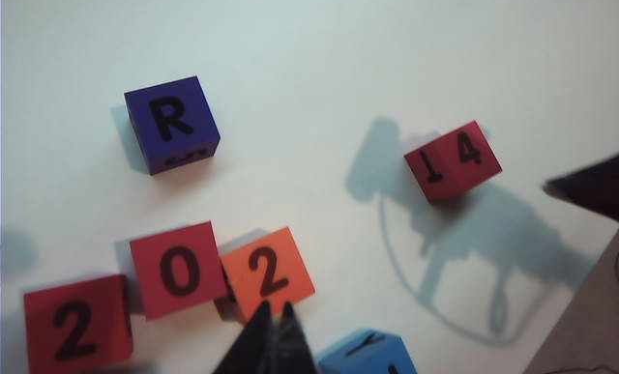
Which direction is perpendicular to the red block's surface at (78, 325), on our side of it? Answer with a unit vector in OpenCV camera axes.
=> x=0.30, y=-0.19, z=-0.93
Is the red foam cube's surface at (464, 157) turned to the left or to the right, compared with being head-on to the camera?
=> Right.
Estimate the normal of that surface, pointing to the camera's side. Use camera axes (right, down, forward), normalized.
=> x=0.28, y=-0.18, z=-0.94
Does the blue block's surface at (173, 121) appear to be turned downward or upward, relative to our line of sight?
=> Up.
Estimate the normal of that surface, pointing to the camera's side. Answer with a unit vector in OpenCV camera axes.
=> x=0.30, y=-0.17, z=-0.94
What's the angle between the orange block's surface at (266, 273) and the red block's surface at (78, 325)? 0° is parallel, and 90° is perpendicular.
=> 1°.
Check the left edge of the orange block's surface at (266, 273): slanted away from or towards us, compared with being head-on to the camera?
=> Towards.
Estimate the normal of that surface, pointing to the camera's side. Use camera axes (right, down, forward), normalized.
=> x=0.29, y=-0.18, z=-0.94
